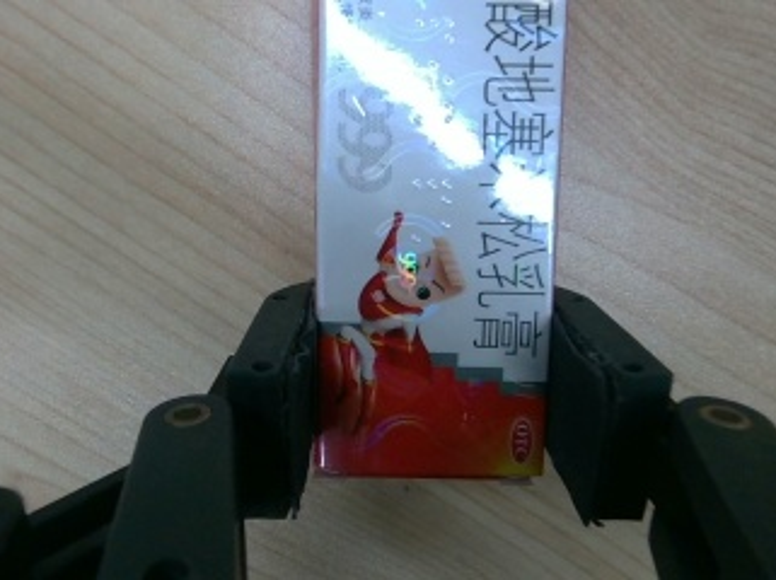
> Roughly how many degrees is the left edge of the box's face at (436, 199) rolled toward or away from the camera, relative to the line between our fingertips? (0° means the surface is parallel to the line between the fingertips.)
5° away
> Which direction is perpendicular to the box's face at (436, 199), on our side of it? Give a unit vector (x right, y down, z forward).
[-0.07, 0.15, -0.99]
